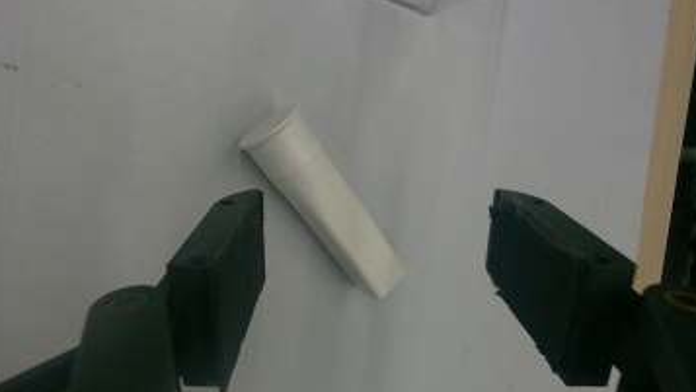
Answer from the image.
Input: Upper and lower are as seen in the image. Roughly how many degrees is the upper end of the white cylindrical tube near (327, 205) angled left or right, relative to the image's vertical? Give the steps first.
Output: Ends: upper (265, 118); lower (390, 291)
Result: left by 36°
